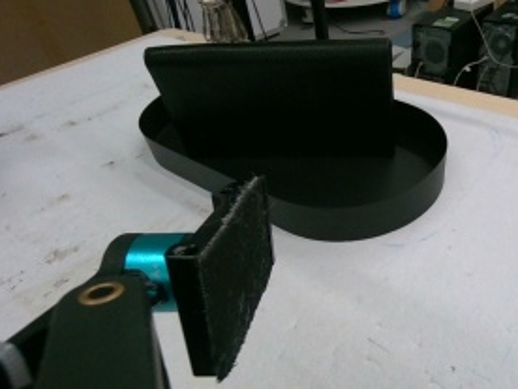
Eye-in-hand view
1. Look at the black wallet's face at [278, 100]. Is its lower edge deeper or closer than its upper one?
deeper
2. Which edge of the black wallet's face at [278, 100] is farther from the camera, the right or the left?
left
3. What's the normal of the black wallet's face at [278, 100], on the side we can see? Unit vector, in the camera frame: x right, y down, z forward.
x=-0.30, y=0.64, z=-0.70
